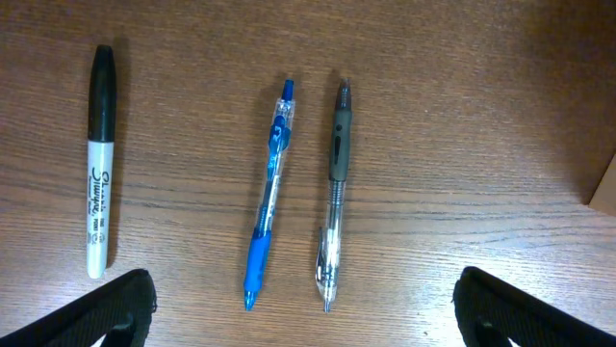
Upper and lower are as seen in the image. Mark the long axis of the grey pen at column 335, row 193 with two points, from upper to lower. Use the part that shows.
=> column 346, row 78 and column 323, row 311
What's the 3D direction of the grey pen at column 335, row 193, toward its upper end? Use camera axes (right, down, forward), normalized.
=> [0.07, -0.97, -0.24]
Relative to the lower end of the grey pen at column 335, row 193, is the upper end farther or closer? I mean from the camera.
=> Closer.
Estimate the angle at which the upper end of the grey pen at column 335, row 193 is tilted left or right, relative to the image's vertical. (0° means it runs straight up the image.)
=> Right by 6 deg.
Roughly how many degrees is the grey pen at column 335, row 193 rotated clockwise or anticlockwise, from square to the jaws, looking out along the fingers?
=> Clockwise by 4 deg.
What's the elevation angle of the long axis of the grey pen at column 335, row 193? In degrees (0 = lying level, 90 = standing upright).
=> 2 deg.
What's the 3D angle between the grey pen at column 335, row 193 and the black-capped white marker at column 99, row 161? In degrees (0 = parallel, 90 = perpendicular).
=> 6 deg.
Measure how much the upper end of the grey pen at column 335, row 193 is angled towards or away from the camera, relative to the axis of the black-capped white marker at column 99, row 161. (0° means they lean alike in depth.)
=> Towards by 2 deg.
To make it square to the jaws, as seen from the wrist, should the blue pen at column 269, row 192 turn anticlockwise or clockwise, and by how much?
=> Turn it anticlockwise by 11 deg.
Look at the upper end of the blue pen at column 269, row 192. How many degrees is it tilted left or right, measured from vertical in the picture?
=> Right by 10 deg.
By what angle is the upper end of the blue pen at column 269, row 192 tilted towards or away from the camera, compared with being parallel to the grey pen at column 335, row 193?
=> 0 deg.
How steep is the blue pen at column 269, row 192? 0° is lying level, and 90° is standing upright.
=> 1 deg.
